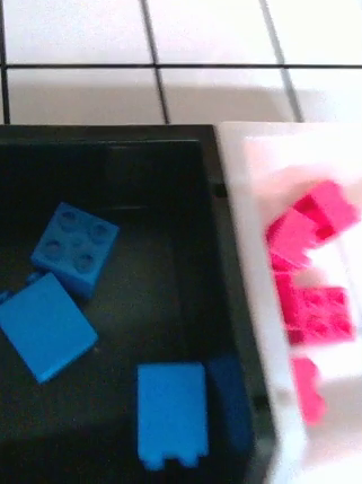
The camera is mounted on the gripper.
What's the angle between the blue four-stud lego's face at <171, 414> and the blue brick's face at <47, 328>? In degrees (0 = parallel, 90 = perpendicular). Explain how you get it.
Normal (right, down, forward): (0.22, -0.28, -0.93)
Other normal: (0.23, -0.30, -0.93)
Result: 1°.
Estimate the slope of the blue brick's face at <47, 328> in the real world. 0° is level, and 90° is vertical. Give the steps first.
Normal (right, down, forward): (0.23, -0.30, -0.93)
Up: (0.22, -0.30, -0.93)
Result: 1°.
